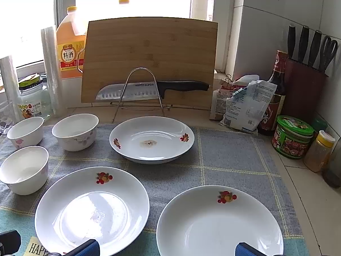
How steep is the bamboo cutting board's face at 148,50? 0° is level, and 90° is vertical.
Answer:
68°
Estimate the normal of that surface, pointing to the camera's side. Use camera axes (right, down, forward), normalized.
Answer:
(-0.02, 0.11, -0.99)
